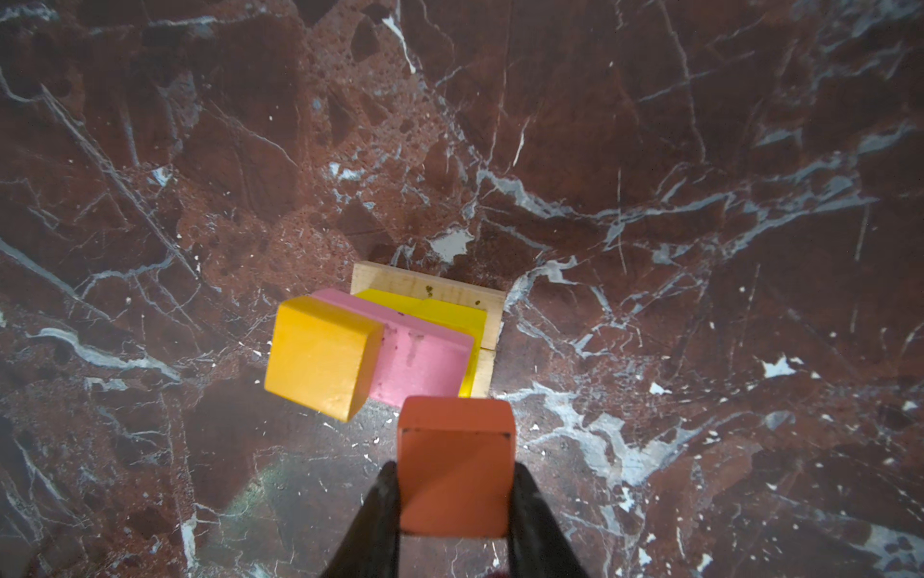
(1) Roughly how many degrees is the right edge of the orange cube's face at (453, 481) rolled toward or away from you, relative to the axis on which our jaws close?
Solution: 2° toward
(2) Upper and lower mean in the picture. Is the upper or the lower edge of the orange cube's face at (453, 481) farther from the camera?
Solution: Lower
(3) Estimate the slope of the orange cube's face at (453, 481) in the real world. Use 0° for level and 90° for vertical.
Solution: 9°
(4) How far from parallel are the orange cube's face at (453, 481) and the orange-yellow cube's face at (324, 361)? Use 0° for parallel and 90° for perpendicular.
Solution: 8°
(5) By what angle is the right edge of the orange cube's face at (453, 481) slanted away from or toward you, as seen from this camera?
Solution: 2° toward
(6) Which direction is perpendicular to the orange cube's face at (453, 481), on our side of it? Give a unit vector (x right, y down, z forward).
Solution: x=0.00, y=0.14, z=-0.99
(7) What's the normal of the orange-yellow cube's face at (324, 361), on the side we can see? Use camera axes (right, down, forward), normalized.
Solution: x=-0.14, y=0.13, z=-0.98
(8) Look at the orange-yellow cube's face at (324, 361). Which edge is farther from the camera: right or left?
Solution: Left
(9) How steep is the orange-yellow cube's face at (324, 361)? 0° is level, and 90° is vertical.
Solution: 2°
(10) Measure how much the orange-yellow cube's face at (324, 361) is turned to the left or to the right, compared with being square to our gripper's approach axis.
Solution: 11° left
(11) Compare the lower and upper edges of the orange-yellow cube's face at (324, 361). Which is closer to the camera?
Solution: Upper
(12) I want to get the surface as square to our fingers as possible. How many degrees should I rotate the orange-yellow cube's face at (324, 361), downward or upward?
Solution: Turn it 19° down
